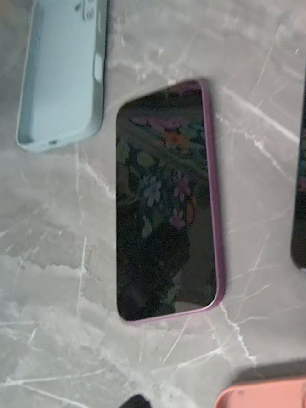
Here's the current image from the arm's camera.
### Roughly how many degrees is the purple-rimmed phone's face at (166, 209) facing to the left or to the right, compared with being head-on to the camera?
To the left by 37°.

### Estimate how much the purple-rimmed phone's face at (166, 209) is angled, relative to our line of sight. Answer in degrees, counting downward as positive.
-19

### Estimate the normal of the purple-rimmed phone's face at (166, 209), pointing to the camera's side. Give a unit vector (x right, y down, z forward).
[-0.61, -0.28, -0.74]

